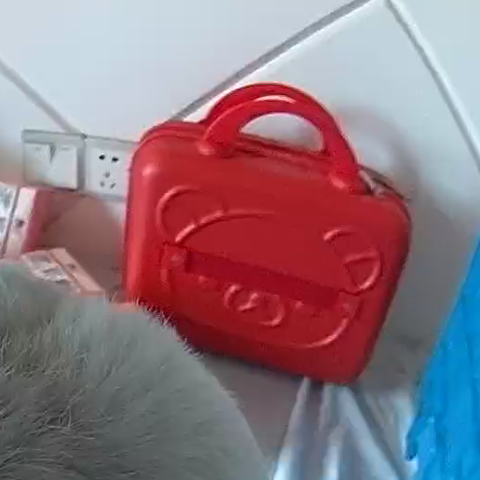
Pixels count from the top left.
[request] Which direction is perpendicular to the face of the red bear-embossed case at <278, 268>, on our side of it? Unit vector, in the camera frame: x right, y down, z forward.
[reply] x=-0.06, y=0.42, z=-0.91
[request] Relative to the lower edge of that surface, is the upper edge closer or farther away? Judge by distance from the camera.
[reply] closer
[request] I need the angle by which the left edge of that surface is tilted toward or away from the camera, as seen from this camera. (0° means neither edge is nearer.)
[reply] 1 degree away from the camera
